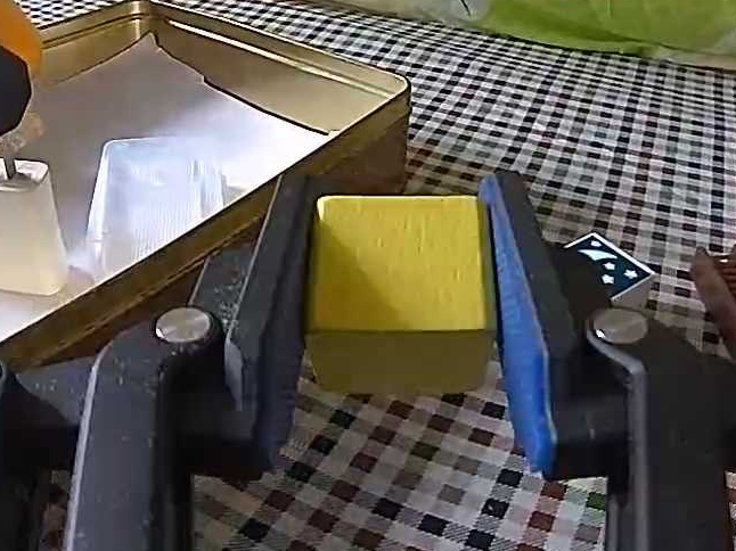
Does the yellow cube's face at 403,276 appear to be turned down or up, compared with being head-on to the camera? up
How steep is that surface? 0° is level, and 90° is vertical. 27°
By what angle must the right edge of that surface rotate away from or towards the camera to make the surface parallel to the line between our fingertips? 0°
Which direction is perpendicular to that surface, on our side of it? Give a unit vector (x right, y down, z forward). x=-0.03, y=-0.37, z=-0.93
